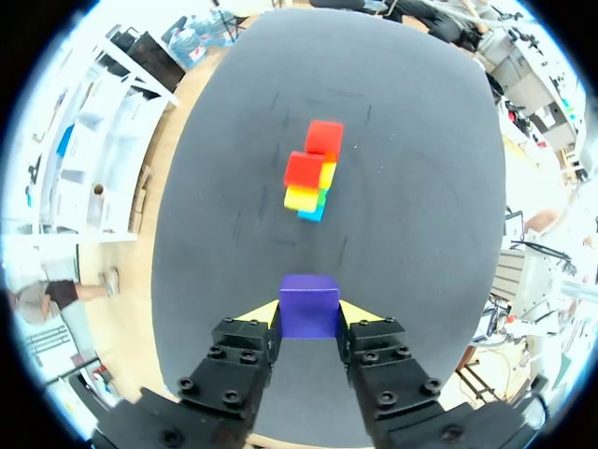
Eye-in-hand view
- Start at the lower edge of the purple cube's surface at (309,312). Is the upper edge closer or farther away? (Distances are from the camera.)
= closer
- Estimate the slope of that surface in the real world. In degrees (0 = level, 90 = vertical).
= 10 degrees
